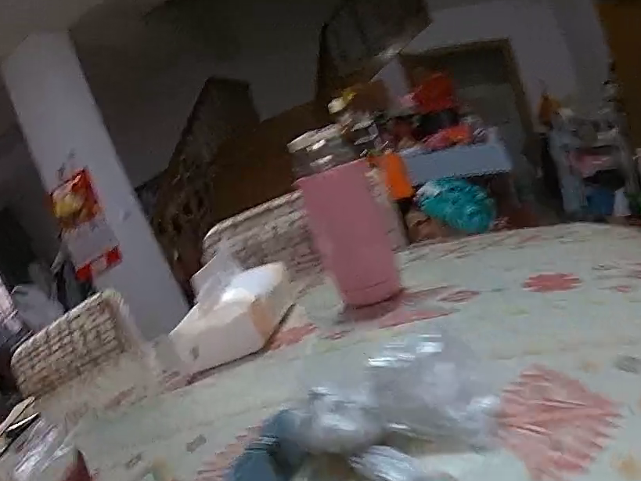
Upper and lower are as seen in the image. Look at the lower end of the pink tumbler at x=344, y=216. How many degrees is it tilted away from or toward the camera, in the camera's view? 5° away
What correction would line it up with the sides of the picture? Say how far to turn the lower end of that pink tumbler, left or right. Turn it 19° left
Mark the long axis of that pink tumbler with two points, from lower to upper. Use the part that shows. x=374, y=303 and x=313, y=131
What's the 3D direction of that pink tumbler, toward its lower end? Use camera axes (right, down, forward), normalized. x=0.34, y=0.93, z=0.12
